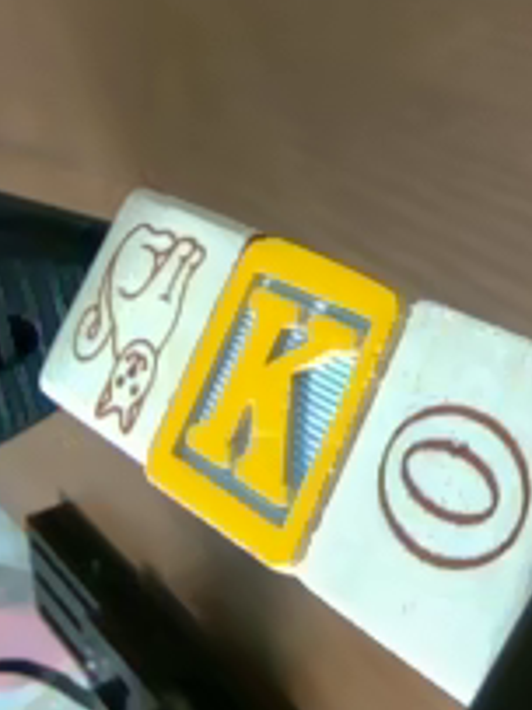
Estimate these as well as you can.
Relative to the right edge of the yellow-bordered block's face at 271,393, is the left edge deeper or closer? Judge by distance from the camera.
Deeper.

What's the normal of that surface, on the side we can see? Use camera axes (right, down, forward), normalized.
x=-0.72, y=-0.26, z=-0.64

